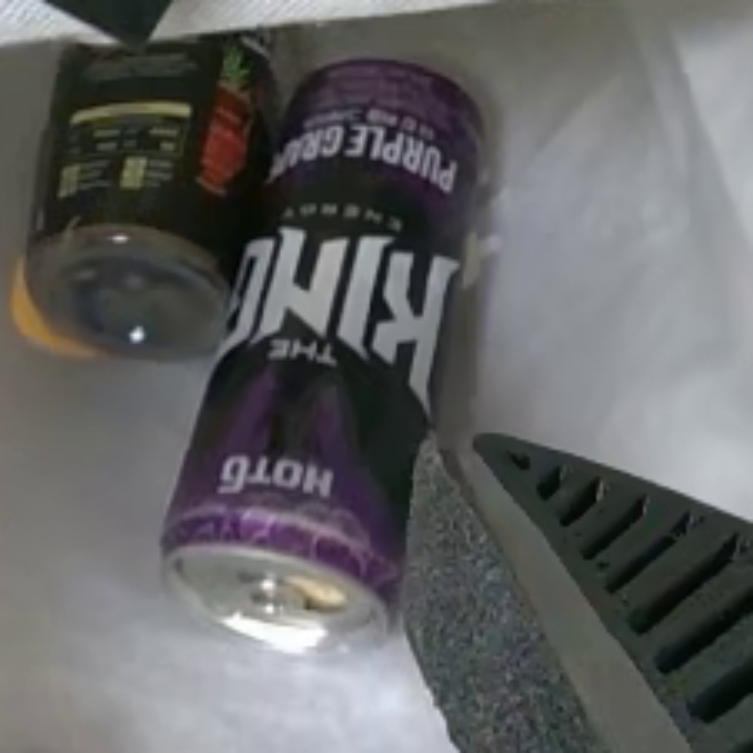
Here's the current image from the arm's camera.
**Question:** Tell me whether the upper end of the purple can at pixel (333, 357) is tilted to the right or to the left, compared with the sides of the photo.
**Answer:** Right

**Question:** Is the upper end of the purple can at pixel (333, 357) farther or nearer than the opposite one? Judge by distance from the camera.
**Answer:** Farther

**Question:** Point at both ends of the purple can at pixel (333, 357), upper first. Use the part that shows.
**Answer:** (404, 63) and (263, 642)

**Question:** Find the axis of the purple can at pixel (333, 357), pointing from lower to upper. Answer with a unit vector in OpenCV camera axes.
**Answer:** x=0.18, y=-0.82, z=0.54

